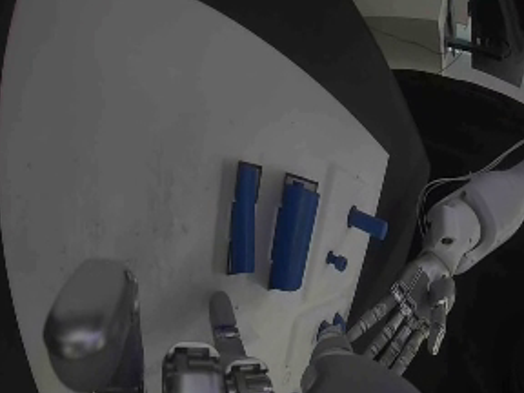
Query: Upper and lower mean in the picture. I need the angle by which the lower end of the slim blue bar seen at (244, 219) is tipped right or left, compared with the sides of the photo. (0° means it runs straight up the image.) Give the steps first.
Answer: Ends: lower (240, 275); upper (249, 162)
Result: 5 degrees left
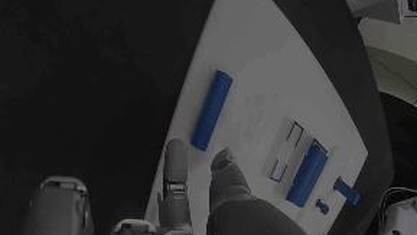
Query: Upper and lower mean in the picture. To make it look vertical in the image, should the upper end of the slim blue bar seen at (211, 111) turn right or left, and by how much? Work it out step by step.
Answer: Ends: upper (225, 73); lower (197, 147)
Result: Turn it 21 degrees left
